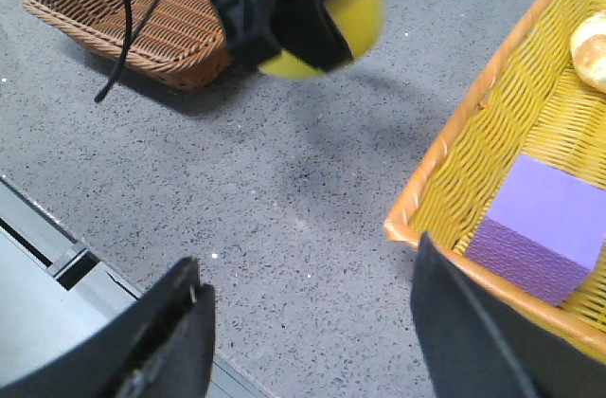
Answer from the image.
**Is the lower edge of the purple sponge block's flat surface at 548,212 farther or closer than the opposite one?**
closer

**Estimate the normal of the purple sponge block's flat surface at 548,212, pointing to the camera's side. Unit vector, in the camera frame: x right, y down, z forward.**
x=0.00, y=-0.57, z=-0.82

